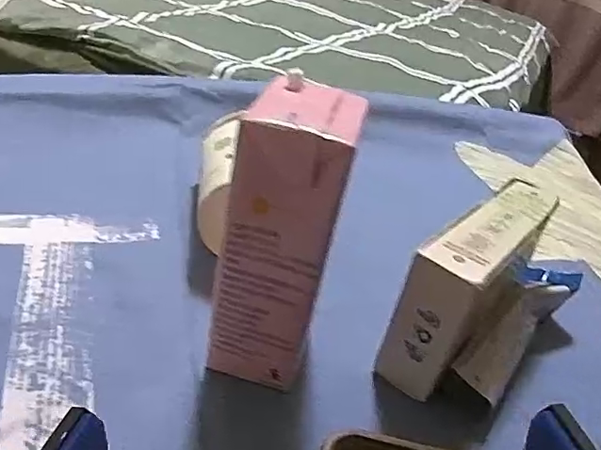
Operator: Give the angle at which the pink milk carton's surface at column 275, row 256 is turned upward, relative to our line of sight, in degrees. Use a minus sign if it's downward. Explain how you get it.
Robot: Normal (right, down, forward): [-0.17, 0.52, -0.84]
Result: -35
